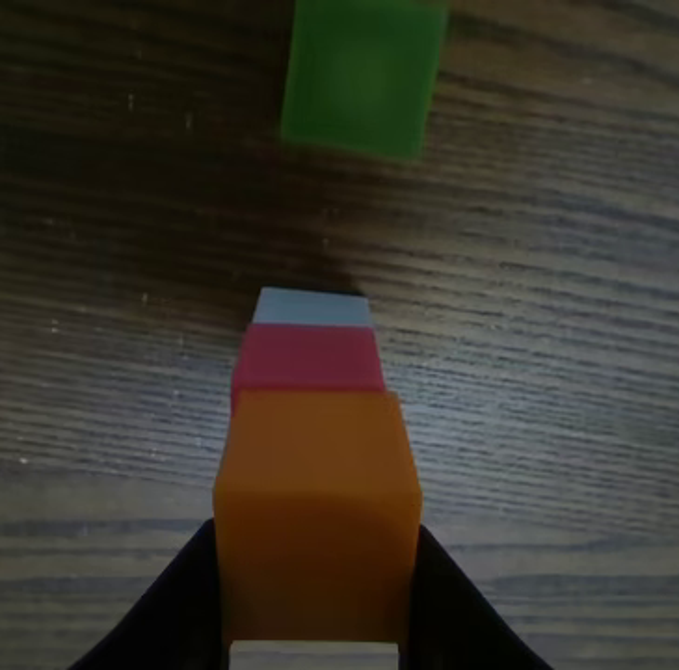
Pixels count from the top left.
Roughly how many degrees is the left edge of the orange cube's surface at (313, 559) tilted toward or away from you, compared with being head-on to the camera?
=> 3 deg away
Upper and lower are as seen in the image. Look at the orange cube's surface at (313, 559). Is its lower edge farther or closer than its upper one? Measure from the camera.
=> farther
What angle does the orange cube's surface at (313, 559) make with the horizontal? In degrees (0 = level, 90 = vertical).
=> 6 deg
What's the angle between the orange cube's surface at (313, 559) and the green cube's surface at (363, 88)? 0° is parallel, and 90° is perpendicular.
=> 7 deg
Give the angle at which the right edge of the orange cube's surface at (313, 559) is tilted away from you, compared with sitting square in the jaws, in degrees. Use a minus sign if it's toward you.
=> 1
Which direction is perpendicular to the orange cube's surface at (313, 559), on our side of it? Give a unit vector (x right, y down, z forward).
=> [0.00, 0.27, -0.96]
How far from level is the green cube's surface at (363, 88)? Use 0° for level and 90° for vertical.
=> 3 deg
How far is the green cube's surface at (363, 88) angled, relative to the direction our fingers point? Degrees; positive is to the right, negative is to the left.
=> 0
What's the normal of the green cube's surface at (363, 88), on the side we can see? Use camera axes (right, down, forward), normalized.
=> [-0.01, 0.39, -0.92]
